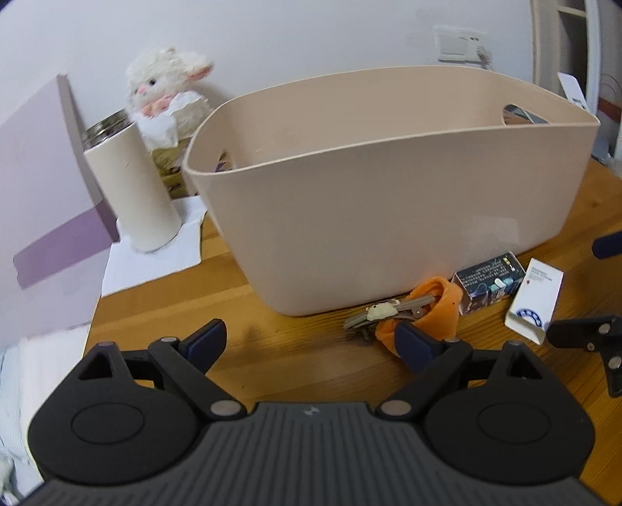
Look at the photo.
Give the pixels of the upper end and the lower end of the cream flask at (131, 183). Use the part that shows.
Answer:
(102, 120) and (165, 244)
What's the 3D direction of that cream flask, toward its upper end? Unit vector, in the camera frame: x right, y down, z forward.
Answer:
(-0.17, -0.72, -0.67)
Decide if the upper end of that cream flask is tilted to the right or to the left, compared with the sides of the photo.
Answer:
To the left.
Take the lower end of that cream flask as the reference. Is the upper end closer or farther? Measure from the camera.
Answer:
Closer.
